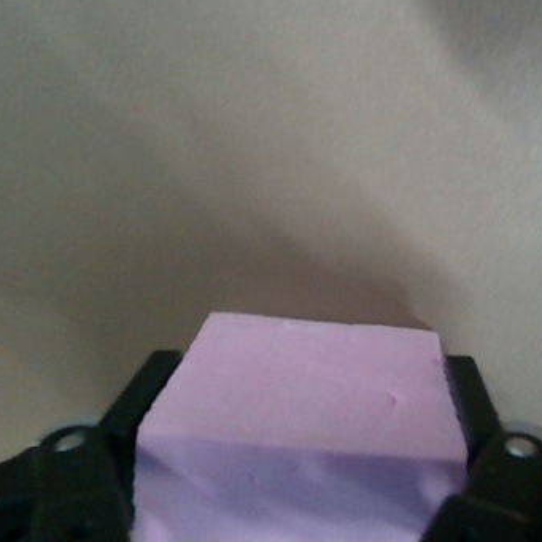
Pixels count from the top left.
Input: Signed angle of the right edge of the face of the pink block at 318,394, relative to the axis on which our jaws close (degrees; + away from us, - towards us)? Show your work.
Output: Normal (right, down, forward): [0.03, -0.94, -0.34]
Line between the fingertips: [0.99, -0.01, -0.13]
Result: 5
